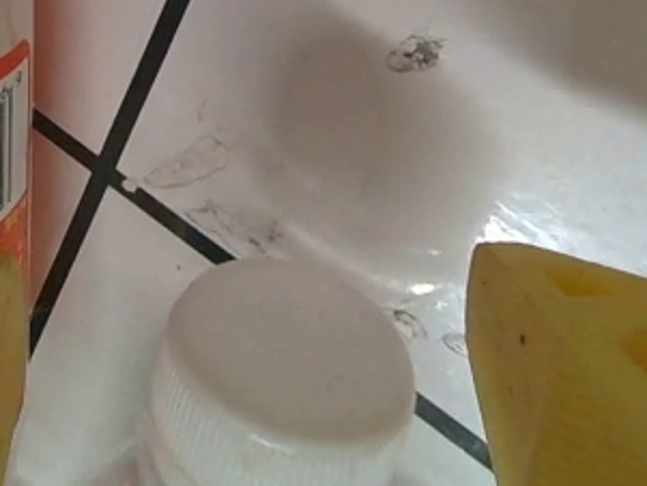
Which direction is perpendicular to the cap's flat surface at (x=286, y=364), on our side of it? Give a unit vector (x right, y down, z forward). [0.21, -0.78, -0.59]
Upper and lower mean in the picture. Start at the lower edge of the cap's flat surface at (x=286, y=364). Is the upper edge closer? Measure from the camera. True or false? false
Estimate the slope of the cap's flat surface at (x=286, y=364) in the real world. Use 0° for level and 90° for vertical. 87°
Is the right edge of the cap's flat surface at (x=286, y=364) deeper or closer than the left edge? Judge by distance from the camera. deeper
